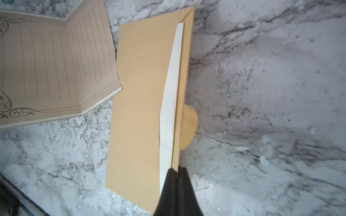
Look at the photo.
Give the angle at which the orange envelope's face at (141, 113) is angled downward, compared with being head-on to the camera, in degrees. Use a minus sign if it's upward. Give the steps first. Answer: Normal (right, down, forward): (-0.43, -0.04, -0.90)
Result: -1
